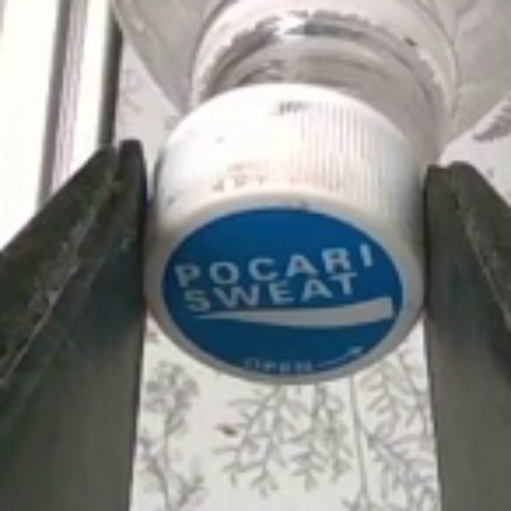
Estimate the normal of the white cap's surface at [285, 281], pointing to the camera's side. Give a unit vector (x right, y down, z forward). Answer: [-0.05, 0.67, -0.74]
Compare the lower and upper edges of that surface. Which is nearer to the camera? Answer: Upper
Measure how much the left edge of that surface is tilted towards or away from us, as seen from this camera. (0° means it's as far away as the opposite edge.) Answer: 2 deg away
